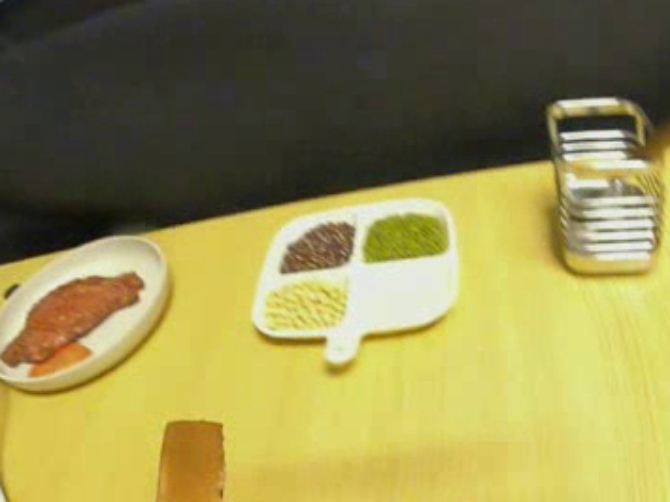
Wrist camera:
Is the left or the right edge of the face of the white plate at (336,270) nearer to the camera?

the right edge

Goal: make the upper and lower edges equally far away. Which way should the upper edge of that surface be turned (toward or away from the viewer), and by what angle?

turn it 52° toward the viewer

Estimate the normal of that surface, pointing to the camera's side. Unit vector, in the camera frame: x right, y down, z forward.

(-0.26, -0.78, -0.57)

